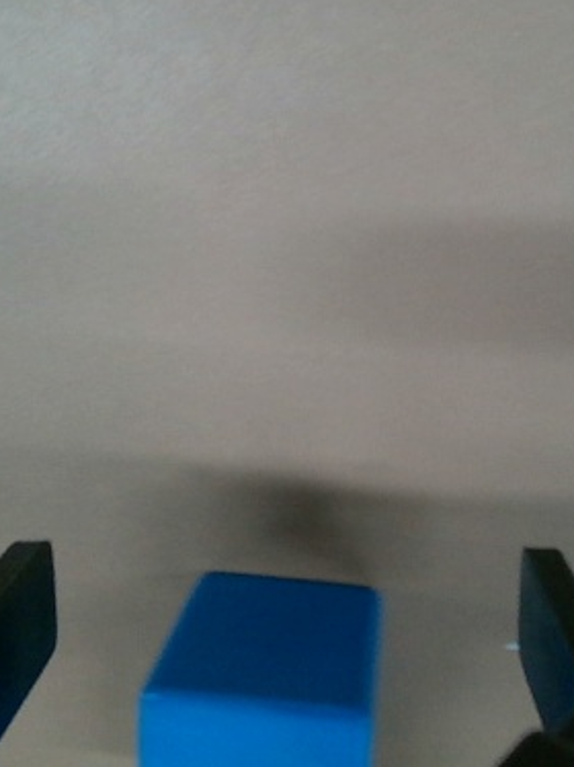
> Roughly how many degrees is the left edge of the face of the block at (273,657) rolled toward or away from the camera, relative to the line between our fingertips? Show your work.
Normal (right, down, forward): (0.07, -0.94, -0.32)
Line between the fingertips: (1.00, -0.01, -0.07)
Result: Toward by 6 deg
